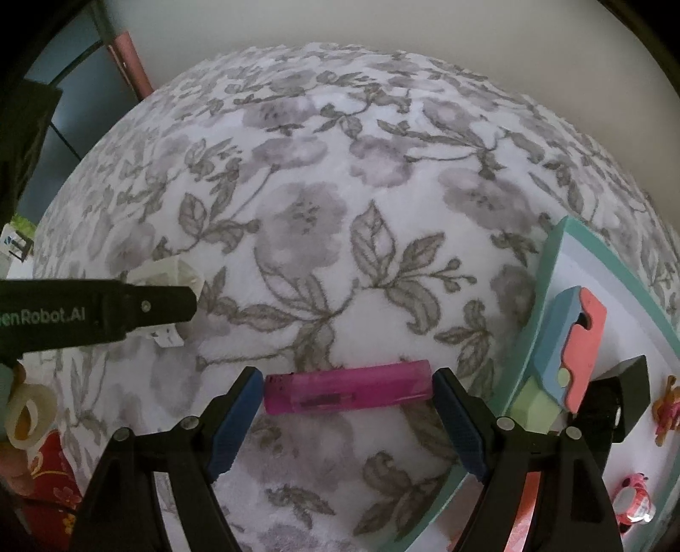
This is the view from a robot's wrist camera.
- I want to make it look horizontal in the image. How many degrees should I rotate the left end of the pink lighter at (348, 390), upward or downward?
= Turn it up by 6 degrees.
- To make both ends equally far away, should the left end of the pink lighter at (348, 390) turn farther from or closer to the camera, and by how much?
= Turn it closer to the camera by 3 degrees.
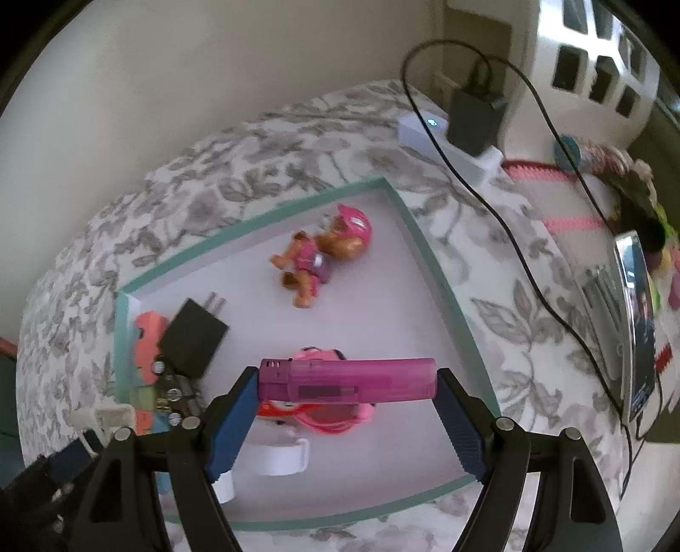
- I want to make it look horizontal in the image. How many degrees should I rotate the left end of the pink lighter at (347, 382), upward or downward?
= 0 degrees.
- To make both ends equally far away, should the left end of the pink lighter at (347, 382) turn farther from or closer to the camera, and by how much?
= Turn it closer to the camera by 1 degree.
